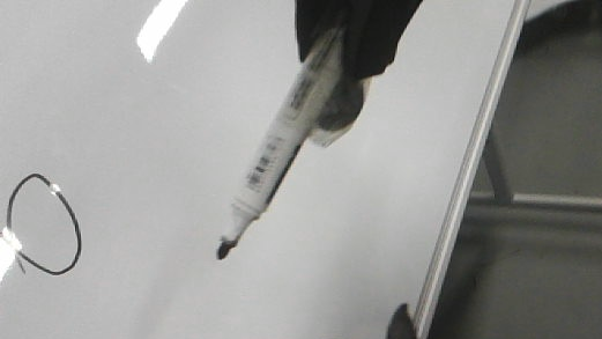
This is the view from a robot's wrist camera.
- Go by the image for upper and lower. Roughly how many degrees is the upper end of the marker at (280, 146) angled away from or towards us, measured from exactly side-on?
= Towards by 1°
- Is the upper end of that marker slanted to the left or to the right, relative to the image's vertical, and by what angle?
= Right by 28°
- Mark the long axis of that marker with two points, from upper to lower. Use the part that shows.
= (342, 29) and (220, 259)
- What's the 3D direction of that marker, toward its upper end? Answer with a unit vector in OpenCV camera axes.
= x=0.48, y=-0.88, z=-0.04
